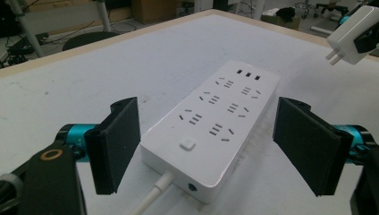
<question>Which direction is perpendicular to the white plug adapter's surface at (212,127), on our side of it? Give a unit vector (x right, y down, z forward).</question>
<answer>x=0.04, y=-0.75, z=-0.66</answer>
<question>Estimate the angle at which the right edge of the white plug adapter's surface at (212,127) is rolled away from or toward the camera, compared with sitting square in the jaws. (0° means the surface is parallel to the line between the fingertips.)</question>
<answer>Away from the camera by 2°.</answer>
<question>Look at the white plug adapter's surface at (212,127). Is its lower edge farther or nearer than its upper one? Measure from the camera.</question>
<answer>Nearer.</answer>
